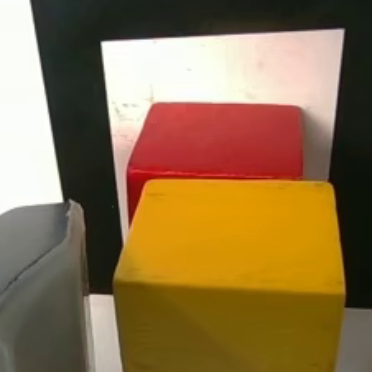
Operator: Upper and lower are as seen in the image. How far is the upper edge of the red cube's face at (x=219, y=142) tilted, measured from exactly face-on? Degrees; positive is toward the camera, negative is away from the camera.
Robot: -64
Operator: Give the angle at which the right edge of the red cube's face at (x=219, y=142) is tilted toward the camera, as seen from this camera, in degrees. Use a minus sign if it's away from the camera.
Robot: -3
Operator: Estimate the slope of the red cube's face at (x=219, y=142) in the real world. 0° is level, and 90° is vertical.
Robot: 90 degrees.
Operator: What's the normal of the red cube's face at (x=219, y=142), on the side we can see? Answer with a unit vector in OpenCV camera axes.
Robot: (0.00, -0.87, -0.50)
